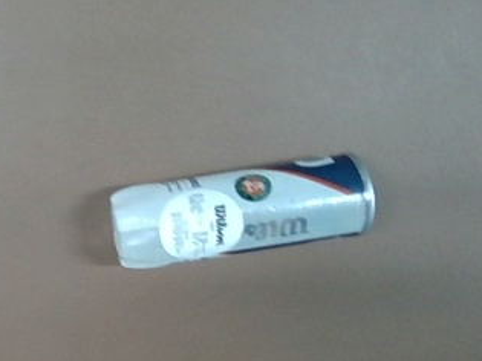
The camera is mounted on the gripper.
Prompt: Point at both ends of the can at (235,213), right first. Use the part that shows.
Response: (373,192) and (113,231)

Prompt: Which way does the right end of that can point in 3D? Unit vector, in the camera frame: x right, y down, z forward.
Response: (0.95, -0.14, 0.27)

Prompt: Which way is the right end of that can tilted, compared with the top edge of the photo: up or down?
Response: Up

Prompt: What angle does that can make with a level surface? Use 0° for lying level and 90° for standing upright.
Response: 1 degree

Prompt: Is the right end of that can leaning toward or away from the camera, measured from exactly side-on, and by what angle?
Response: Away by 15 degrees

